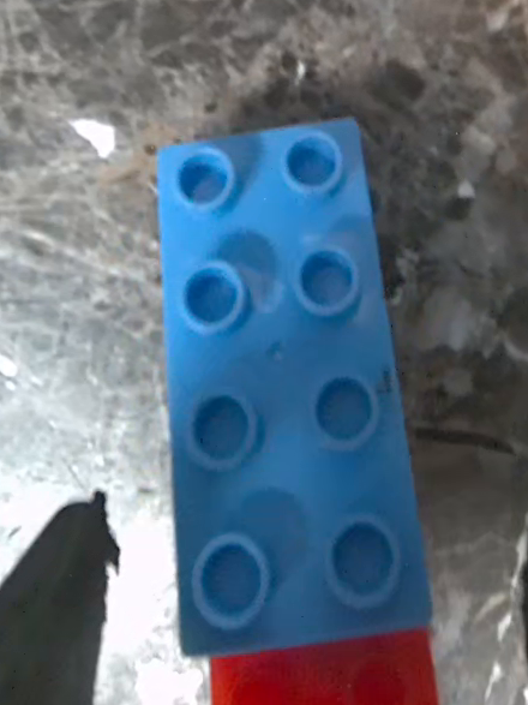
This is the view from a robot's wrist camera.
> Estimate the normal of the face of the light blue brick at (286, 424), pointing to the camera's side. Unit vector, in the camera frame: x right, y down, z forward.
x=-0.07, y=-0.10, z=-0.99
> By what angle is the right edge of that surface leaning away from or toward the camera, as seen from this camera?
toward by 3°
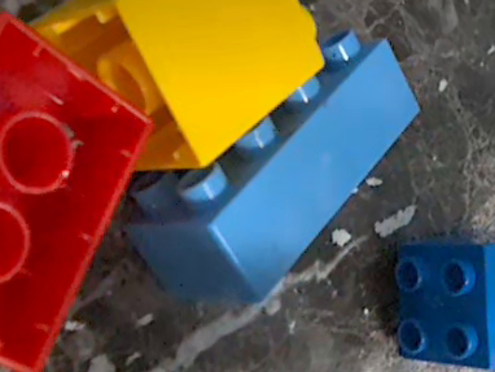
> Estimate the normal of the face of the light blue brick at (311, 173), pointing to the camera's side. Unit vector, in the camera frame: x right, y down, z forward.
x=0.62, y=-0.02, z=-0.78
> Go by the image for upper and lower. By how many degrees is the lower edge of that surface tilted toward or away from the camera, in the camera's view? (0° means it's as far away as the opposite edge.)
toward by 2°
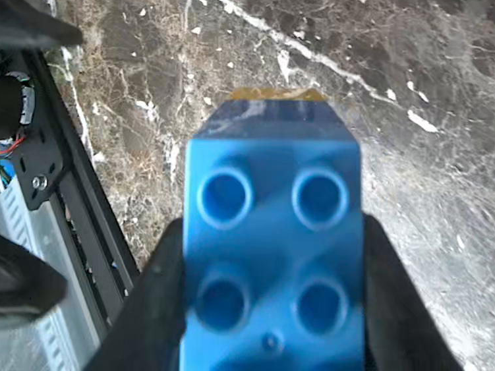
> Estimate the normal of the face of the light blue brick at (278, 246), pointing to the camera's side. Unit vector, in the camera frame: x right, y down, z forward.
x=-0.05, y=0.22, z=-0.97
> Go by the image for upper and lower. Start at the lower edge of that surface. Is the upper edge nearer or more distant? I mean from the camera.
nearer
